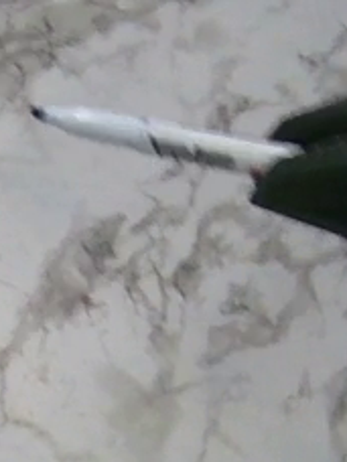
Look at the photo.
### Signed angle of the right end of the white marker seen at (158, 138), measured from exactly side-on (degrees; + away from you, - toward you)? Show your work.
Ends: right (294, 166); left (32, 112)
Axis, left to right (right, down, forward): (0.95, 0.27, 0.15)
Result: 6

